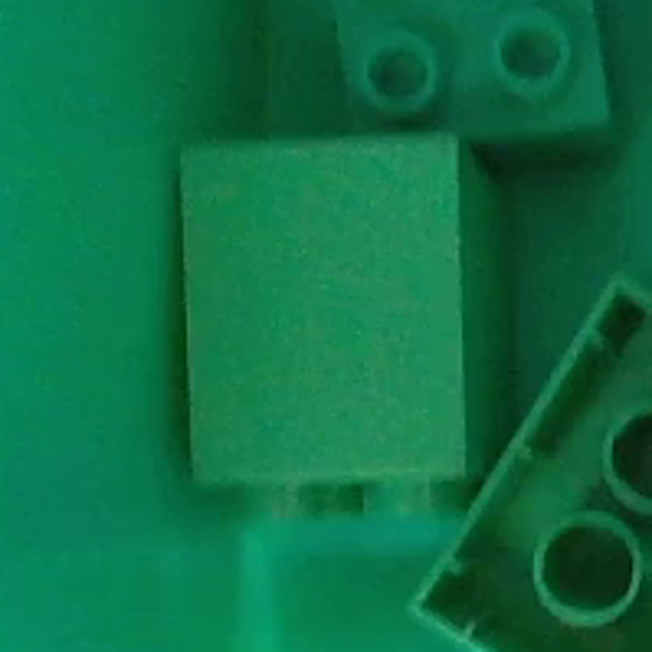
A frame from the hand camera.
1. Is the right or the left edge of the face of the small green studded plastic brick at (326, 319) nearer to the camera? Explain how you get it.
Normal (right, down, forward): x=-0.34, y=-0.10, z=-0.93
Result: The right edge.
